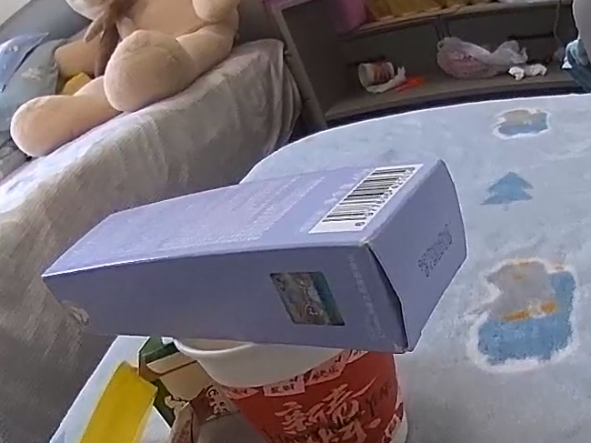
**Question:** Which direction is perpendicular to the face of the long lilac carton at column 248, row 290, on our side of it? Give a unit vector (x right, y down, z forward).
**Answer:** x=-0.53, y=0.49, z=-0.69

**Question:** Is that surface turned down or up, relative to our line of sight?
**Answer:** down

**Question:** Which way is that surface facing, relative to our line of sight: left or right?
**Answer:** left

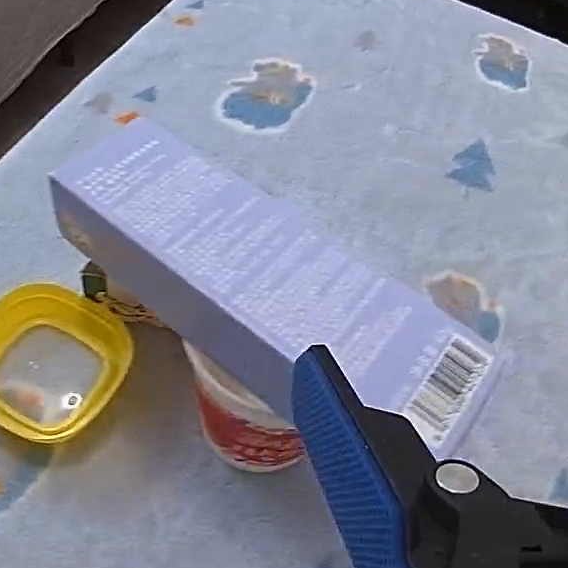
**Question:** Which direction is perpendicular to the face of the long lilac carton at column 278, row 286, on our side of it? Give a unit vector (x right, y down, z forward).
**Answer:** x=0.14, y=-0.58, z=-0.80

